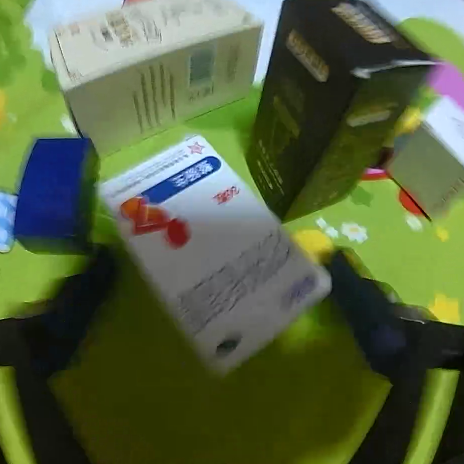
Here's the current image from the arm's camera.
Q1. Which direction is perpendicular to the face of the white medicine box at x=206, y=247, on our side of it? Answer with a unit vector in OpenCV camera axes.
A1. [0.07, -0.36, -0.93]

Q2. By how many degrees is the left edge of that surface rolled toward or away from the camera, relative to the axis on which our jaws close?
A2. 1 degree toward

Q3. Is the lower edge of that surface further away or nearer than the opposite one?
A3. nearer

